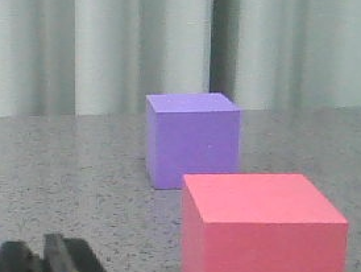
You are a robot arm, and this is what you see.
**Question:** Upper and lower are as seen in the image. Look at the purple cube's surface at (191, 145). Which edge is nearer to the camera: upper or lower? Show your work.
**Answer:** Normal (right, down, forward): x=0.19, y=0.31, z=-0.93
Result: Upper.

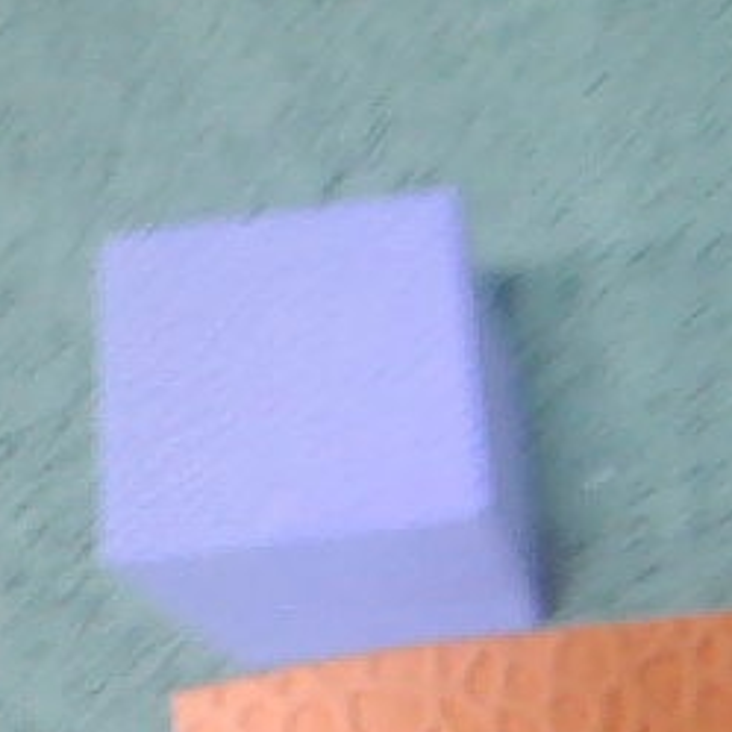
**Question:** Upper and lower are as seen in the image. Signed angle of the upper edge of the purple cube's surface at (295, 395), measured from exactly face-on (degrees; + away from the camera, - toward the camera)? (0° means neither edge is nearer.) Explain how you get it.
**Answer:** Normal (right, down, forward): x=-0.26, y=-0.49, z=-0.83
Result: 29

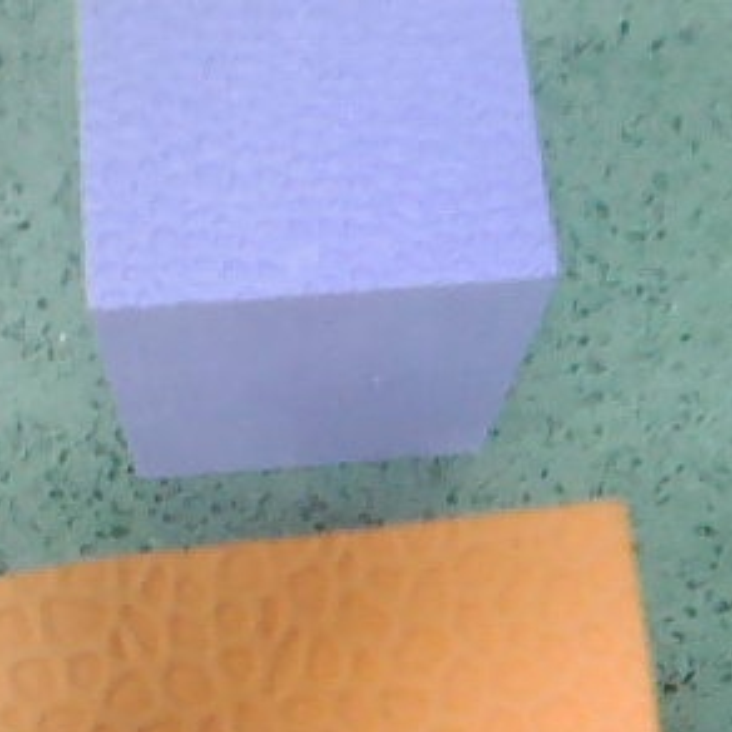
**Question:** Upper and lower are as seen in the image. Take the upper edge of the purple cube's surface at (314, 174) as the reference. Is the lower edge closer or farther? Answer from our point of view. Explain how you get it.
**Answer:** Normal (right, down, forward): x=0.07, y=-0.44, z=-0.90
Result: Closer.

